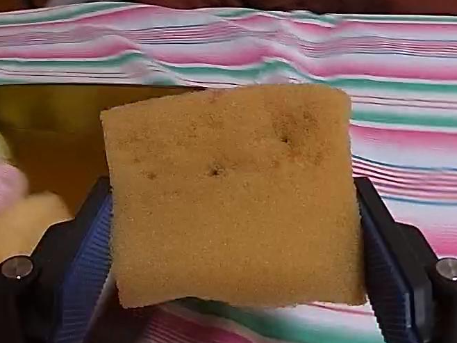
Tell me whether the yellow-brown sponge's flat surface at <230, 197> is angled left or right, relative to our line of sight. Left
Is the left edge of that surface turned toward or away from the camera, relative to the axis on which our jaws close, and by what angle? Away by 8°
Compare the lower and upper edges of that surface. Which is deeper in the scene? Upper
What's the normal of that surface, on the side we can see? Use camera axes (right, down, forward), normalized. x=-0.14, y=-0.29, z=-0.95
